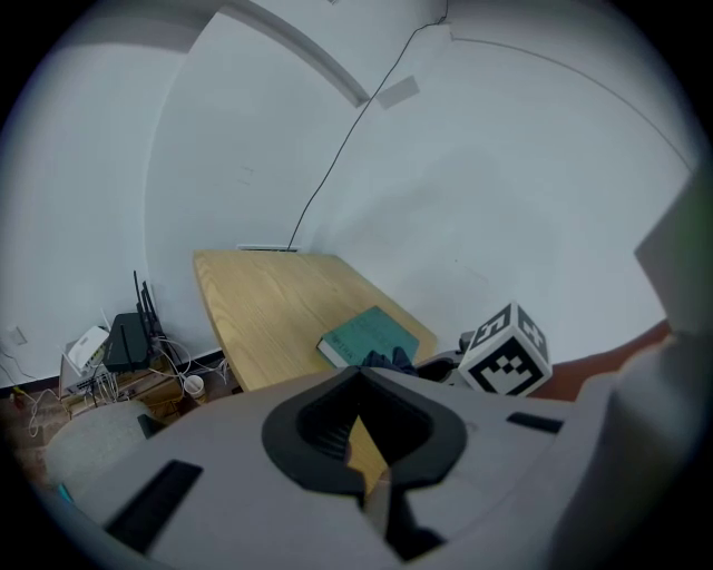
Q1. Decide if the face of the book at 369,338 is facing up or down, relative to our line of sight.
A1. up

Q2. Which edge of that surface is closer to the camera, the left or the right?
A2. left

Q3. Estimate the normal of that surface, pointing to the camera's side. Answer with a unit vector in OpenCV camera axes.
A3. x=0.48, y=-0.79, z=-0.38

